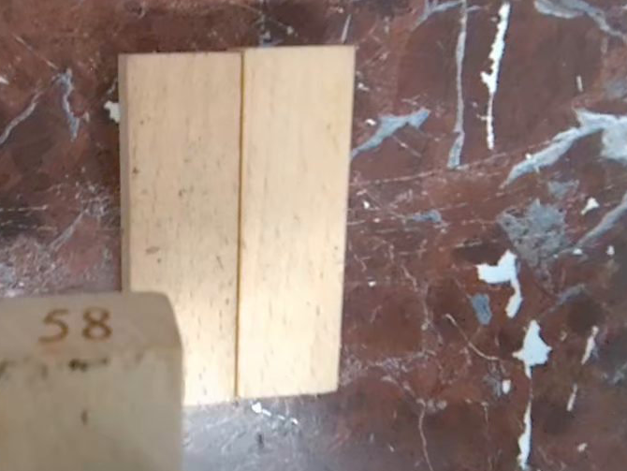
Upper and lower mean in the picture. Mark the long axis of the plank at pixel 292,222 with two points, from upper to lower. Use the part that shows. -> 297,46 and 287,402
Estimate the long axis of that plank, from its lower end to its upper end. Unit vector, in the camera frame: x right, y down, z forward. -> x=0.04, y=-0.96, z=-0.27
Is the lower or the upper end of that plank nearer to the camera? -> The upper end.
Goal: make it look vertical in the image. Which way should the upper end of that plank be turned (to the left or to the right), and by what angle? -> Turn it to the left by 2°.
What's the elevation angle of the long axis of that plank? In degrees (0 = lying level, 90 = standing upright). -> 0°.
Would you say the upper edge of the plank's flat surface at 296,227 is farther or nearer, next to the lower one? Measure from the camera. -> Nearer.
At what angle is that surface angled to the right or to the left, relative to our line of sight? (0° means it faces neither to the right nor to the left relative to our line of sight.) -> To the right by 23°.
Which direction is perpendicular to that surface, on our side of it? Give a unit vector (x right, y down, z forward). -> x=0.39, y=0.27, z=-0.88
